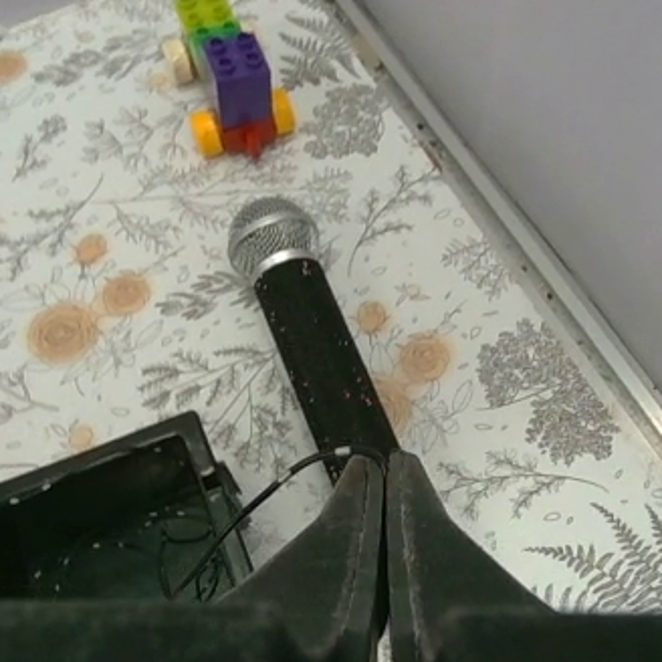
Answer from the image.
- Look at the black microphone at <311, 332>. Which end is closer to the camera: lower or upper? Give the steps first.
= Ends: upper <258, 198>; lower <362, 462>
Axis, lower to upper (right, down, forward): (-0.35, -0.86, 0.37)
Result: Lower
